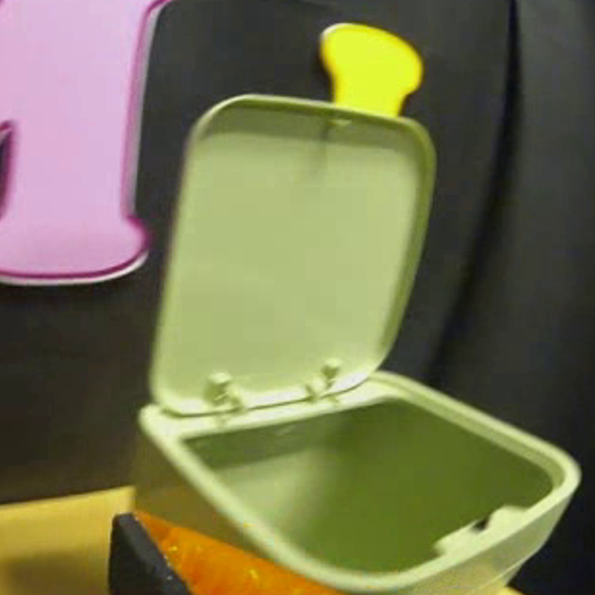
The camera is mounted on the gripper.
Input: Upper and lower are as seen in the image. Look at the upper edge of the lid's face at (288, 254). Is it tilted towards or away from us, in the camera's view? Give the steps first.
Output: Normal (right, down, forward): (0.65, 0.34, -0.68)
Result: towards
